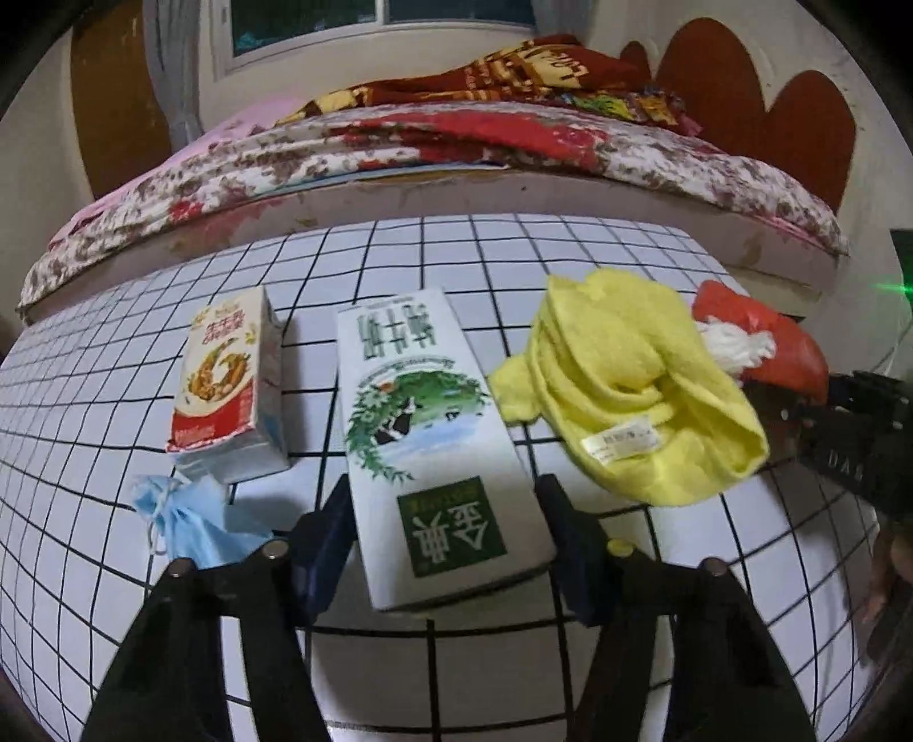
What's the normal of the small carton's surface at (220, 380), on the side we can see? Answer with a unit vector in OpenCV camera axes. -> x=-0.08, y=-0.64, z=-0.77
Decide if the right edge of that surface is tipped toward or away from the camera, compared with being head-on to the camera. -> Toward
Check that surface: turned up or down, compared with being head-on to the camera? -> Up
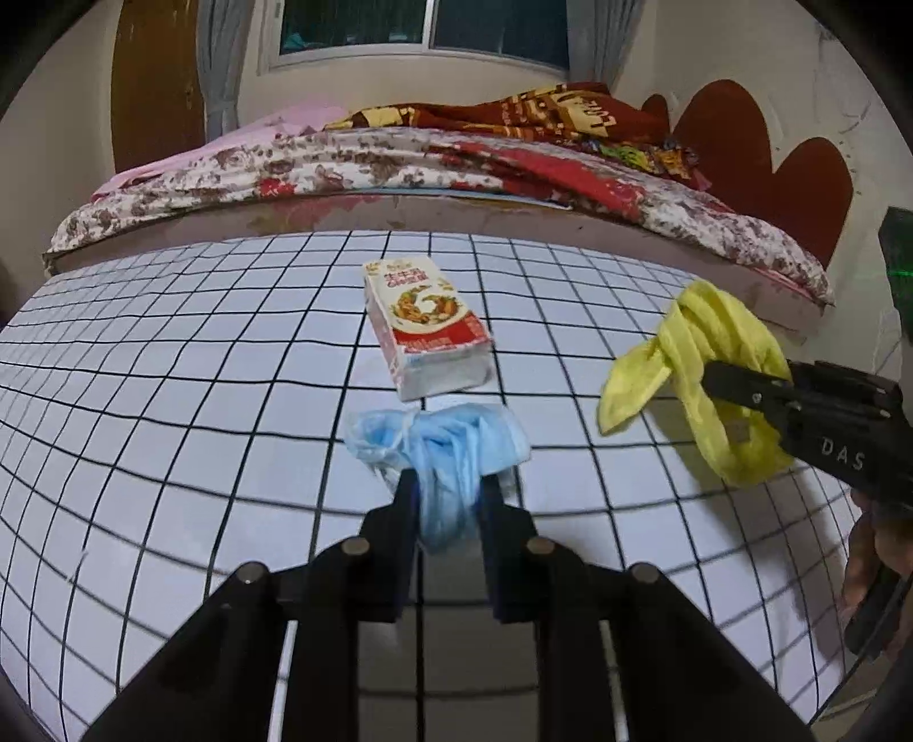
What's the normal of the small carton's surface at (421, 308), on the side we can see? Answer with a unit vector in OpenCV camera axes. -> x=0.04, y=-0.71, z=-0.71
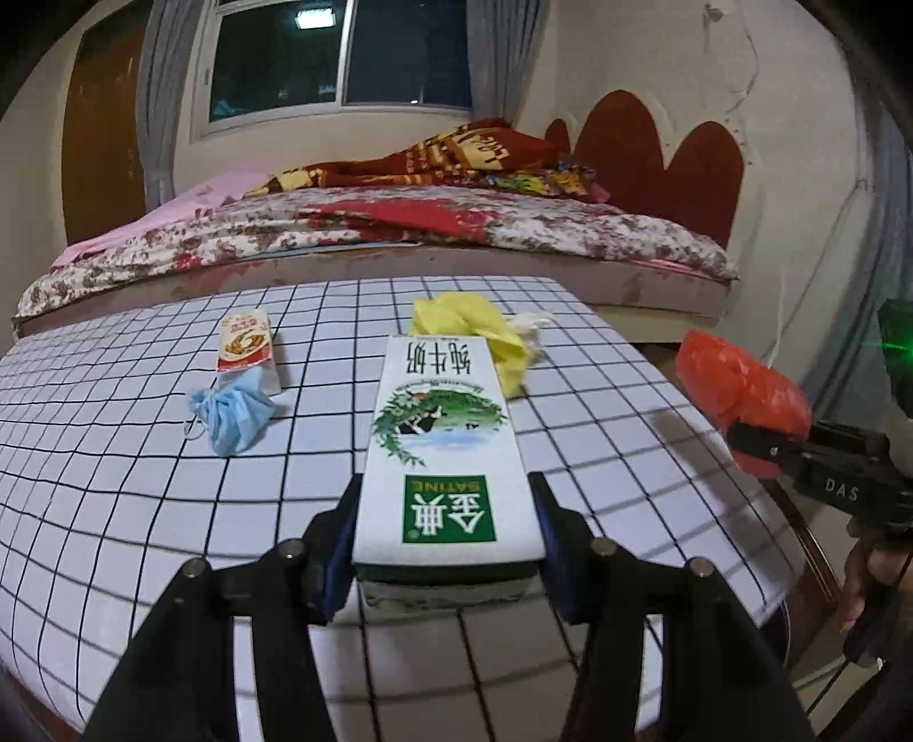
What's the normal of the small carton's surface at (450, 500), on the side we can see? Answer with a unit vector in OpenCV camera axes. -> x=0.08, y=-0.85, z=-0.52
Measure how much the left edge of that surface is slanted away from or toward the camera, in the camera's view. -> 5 degrees toward
